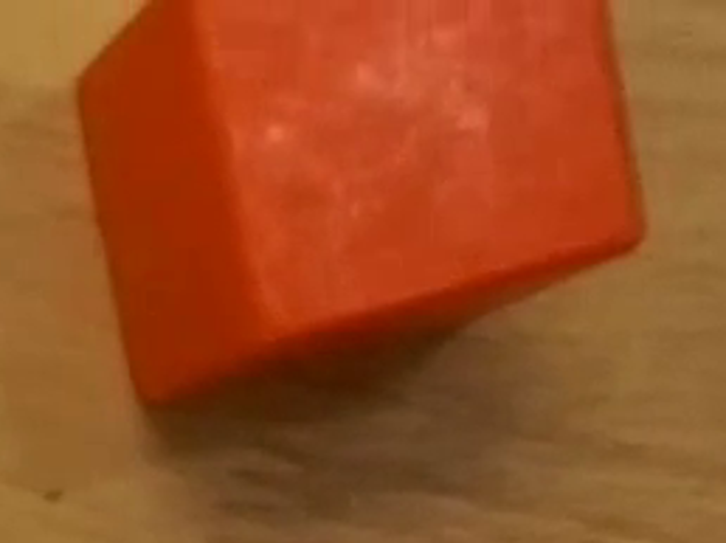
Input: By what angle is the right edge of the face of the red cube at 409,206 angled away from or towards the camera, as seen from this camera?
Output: 23 degrees away.
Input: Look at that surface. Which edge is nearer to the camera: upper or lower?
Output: Lower.
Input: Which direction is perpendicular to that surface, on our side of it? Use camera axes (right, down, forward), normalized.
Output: x=0.38, y=-0.18, z=-0.91
